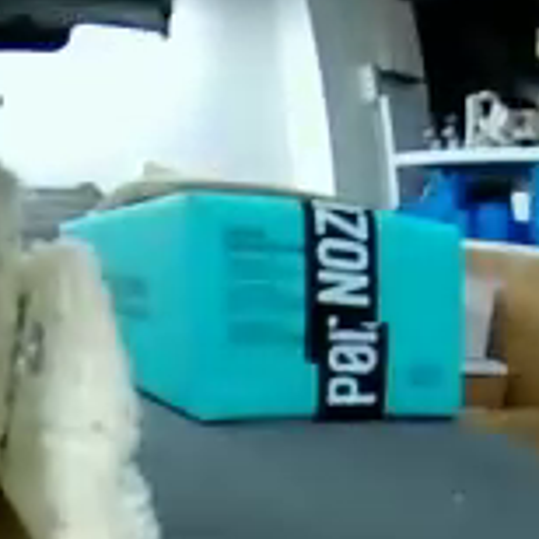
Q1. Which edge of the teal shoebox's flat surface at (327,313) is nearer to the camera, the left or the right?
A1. the left edge

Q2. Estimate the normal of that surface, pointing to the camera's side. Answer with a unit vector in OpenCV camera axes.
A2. x=0.48, y=0.03, z=-0.88

